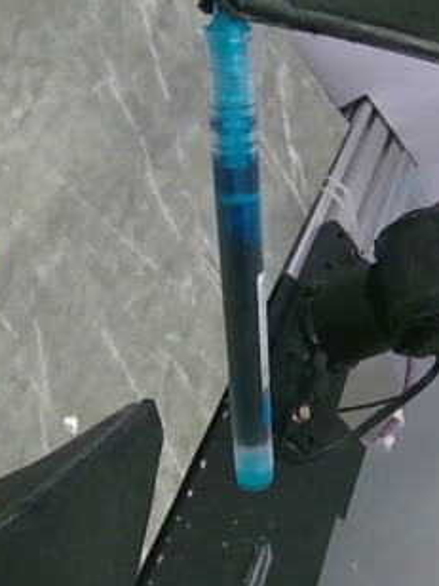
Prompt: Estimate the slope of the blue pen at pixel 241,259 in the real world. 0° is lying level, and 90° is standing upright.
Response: 33 deg

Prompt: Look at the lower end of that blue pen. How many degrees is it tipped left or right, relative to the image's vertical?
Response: 3 deg right

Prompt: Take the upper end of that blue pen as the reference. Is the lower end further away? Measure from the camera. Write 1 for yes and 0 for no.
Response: 1

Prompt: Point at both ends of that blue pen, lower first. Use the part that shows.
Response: 255,490 and 227,14

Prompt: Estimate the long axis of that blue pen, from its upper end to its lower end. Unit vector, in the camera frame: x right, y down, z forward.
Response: [0.06, 0.89, 0.44]

